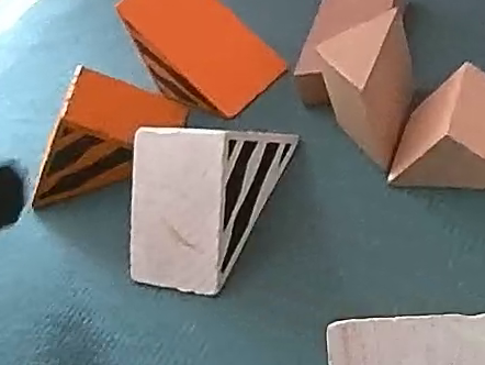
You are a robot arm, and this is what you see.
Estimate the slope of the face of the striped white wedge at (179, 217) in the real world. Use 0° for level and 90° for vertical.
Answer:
45°
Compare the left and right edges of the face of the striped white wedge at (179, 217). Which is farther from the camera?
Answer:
left
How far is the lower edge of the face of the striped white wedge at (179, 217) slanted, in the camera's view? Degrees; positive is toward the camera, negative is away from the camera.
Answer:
-5
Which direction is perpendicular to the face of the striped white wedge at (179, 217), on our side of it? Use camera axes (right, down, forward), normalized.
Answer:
x=-0.54, y=0.02, z=-0.84
